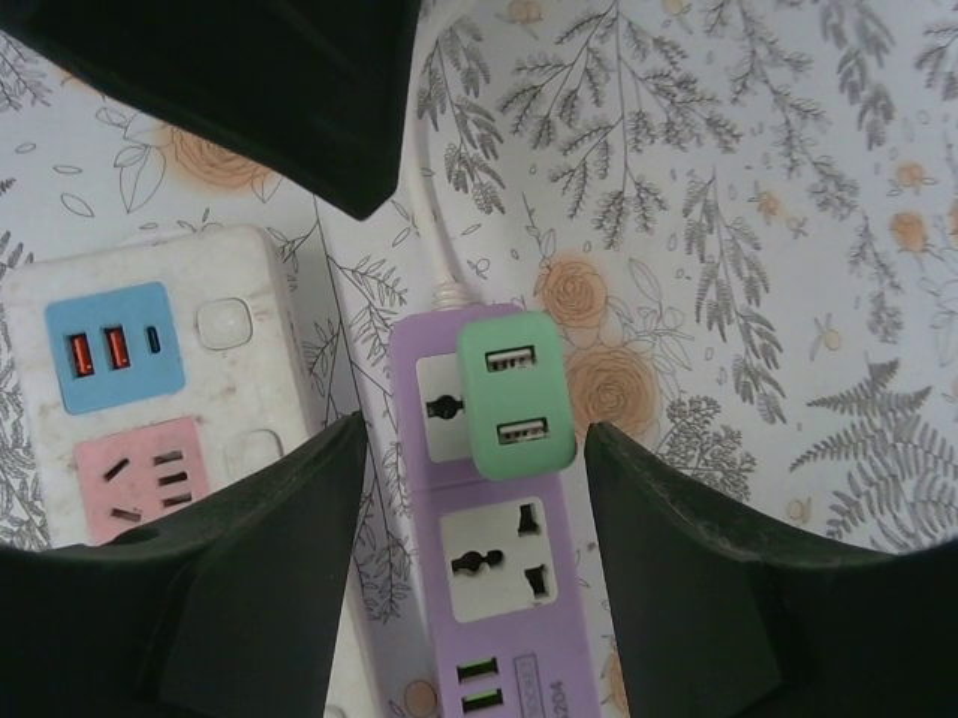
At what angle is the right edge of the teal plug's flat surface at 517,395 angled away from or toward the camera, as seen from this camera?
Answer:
Away from the camera by 6°.
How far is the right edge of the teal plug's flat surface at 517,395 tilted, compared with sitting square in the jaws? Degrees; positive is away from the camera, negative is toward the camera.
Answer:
2
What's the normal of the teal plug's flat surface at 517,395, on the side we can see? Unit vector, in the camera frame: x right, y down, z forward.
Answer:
x=0.03, y=-0.09, z=-1.00
